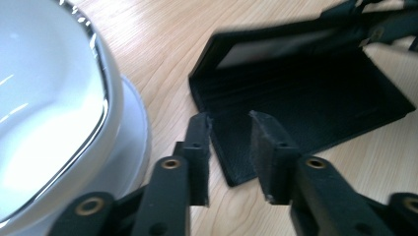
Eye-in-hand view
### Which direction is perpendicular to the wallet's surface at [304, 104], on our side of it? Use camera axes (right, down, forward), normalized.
[0.12, -0.37, -0.92]

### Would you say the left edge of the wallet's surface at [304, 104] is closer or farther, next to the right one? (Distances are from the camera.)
closer

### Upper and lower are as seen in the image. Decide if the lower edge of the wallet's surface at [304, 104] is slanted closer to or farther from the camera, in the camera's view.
closer

